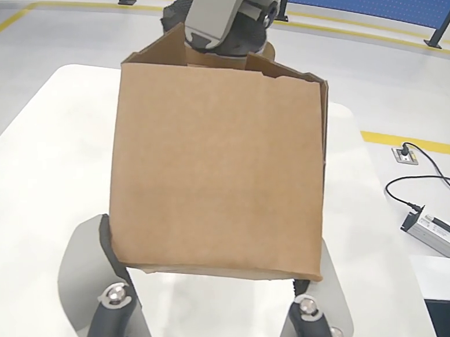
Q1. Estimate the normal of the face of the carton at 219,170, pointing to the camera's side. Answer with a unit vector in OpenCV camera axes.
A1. x=0.02, y=-0.30, z=-0.95

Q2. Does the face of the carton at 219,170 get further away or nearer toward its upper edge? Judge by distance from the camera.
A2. further away

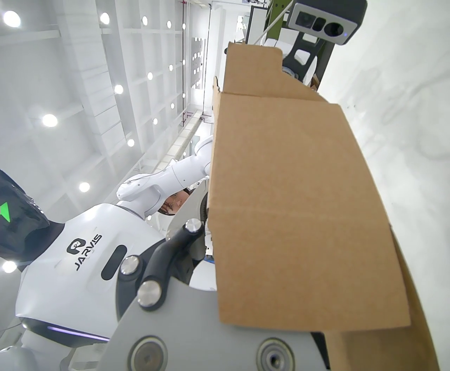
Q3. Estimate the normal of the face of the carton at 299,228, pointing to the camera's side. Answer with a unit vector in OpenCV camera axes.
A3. x=0.06, y=-0.44, z=-0.90

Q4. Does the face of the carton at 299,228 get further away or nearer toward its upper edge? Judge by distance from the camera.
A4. further away

